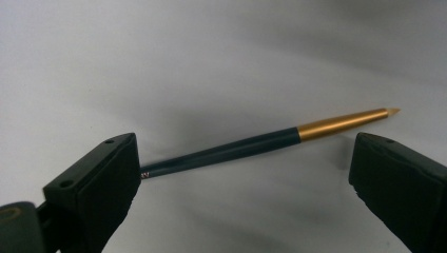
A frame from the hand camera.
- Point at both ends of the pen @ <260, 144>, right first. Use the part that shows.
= <397, 108> and <141, 174>
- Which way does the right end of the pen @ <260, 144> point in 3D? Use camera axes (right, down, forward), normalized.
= (0.94, -0.26, -0.20)
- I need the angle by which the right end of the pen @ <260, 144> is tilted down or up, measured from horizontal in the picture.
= Up by 14 degrees.
